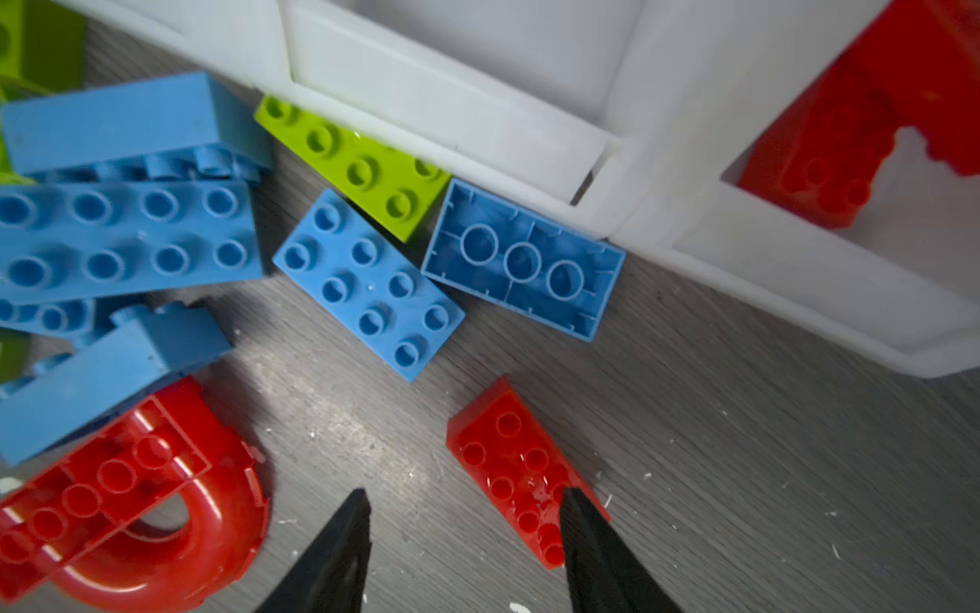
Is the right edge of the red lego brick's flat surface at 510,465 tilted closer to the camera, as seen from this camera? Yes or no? no
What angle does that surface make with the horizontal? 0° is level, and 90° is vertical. 6°
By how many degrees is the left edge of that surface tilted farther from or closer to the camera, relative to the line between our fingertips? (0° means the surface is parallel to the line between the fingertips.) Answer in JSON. {"direction": "closer", "degrees": 4}
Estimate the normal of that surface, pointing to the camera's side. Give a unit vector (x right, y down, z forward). [0.14, 0.04, -0.99]
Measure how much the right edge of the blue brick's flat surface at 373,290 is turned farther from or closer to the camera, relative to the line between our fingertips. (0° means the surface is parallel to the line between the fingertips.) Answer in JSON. {"direction": "none", "degrees": 0}
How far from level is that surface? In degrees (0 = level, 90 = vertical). 1°
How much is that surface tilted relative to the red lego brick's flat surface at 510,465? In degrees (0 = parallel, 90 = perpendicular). 5°
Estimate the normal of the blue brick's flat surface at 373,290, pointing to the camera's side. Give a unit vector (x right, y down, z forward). [0.07, 0.09, -0.99]
